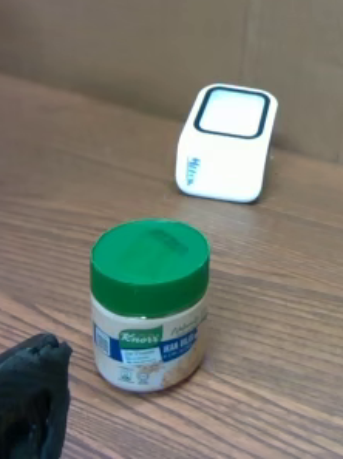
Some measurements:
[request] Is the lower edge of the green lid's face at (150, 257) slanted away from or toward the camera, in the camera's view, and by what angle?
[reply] 49° toward
